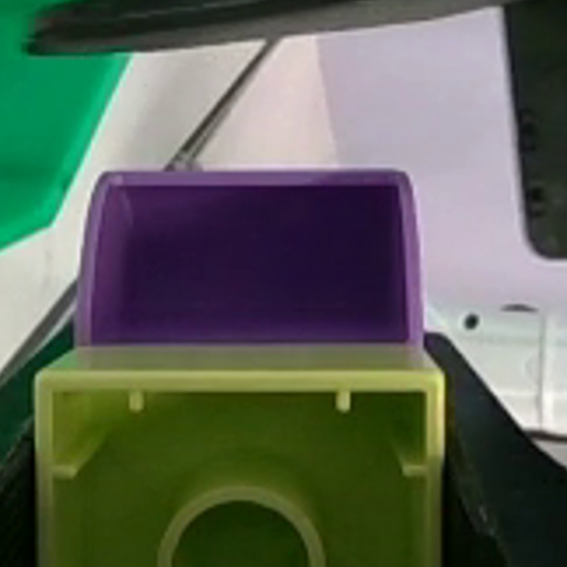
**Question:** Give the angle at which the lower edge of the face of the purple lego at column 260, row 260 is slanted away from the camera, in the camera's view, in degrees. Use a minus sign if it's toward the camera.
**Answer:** -18

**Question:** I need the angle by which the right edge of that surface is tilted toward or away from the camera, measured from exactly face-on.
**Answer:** toward by 4°

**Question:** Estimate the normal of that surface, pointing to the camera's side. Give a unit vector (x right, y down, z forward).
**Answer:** x=-0.06, y=-0.29, z=-0.95

